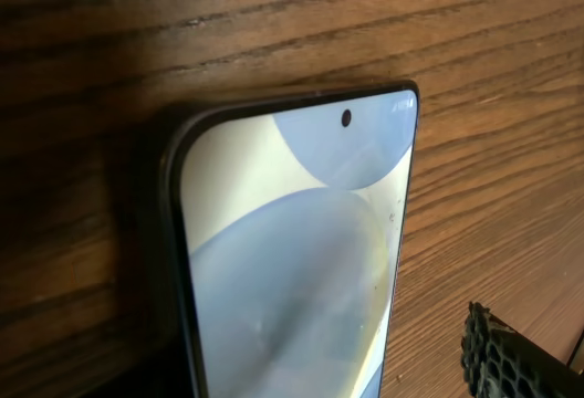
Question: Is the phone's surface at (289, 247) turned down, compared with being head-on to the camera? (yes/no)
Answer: yes

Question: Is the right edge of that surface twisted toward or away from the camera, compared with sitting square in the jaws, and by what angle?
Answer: 44° away

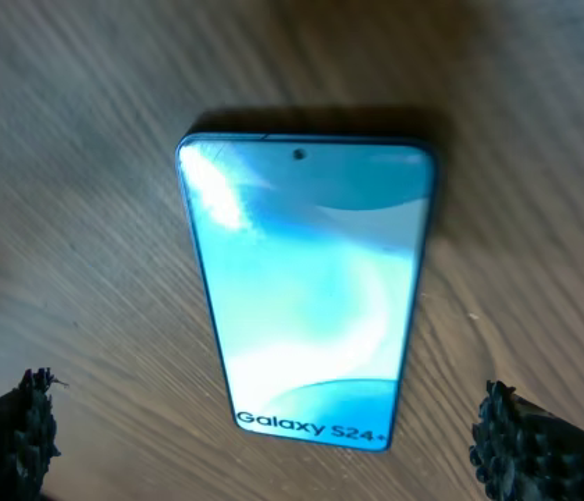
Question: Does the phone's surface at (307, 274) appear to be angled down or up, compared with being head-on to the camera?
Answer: down

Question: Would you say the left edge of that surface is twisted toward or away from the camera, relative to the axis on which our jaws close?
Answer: away

